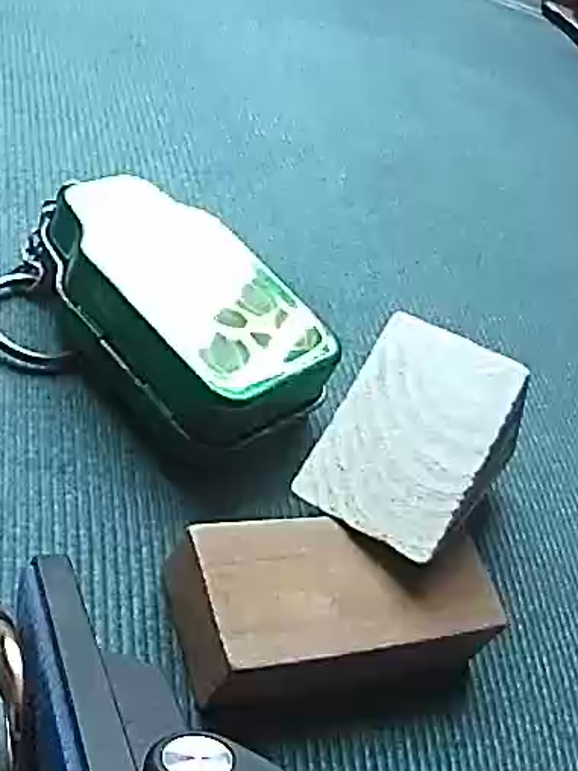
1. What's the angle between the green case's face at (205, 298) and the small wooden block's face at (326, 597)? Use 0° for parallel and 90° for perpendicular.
1°
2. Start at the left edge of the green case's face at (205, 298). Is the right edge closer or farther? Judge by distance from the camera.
farther
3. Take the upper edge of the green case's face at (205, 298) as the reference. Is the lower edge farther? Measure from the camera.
no
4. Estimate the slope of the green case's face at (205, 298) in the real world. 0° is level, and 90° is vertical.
2°
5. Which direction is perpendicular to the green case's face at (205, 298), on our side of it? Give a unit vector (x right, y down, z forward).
x=0.41, y=-0.65, z=-0.64
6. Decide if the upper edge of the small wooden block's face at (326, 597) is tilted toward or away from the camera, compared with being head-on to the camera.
away from the camera
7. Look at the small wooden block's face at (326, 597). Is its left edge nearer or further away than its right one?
nearer
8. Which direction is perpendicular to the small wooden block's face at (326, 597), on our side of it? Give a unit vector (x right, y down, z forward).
x=0.39, y=-0.66, z=-0.64
